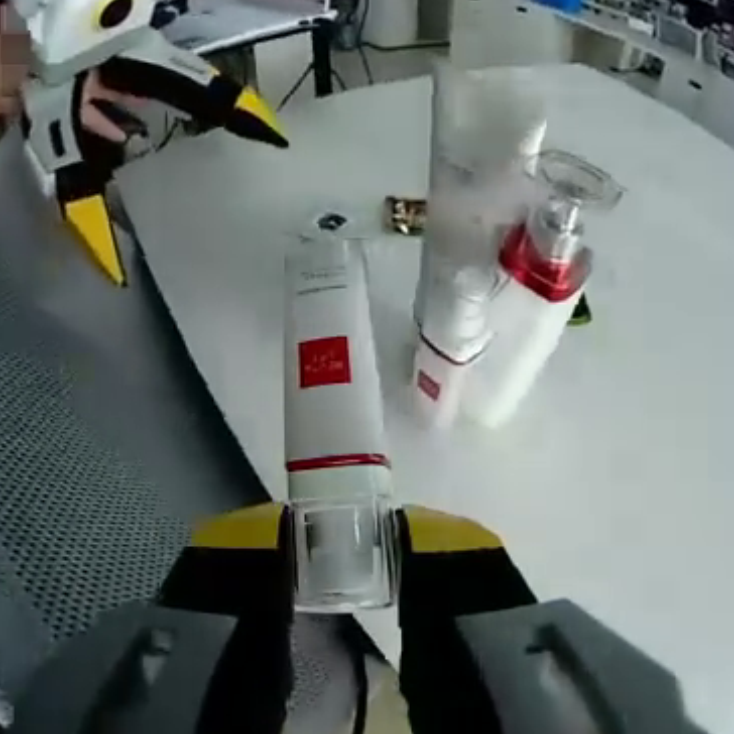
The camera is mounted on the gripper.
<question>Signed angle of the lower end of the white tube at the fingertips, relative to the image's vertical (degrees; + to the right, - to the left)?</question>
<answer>5</answer>
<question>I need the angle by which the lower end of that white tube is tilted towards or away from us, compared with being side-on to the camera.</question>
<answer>21 degrees towards us.</answer>
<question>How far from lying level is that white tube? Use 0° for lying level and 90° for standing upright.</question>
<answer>9 degrees.</answer>
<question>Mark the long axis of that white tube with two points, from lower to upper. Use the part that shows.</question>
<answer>352,610 and 321,238</answer>
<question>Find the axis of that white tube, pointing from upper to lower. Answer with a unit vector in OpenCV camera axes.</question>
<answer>[0.11, 0.90, -0.41]</answer>
